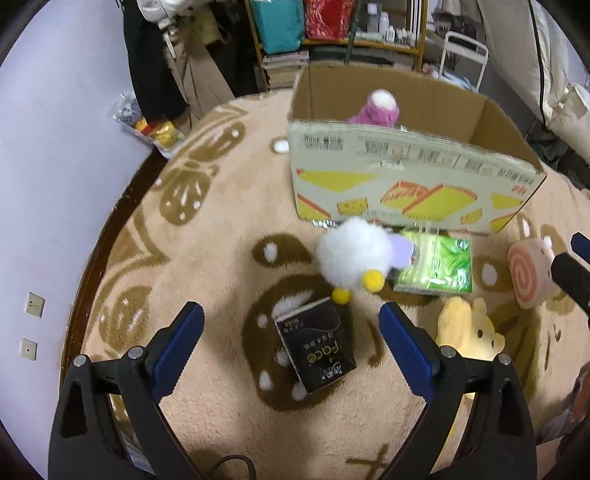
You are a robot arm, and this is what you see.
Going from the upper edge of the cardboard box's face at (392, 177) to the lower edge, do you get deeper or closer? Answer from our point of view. Deeper
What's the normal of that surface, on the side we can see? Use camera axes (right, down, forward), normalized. [-0.11, 0.89, -0.44]
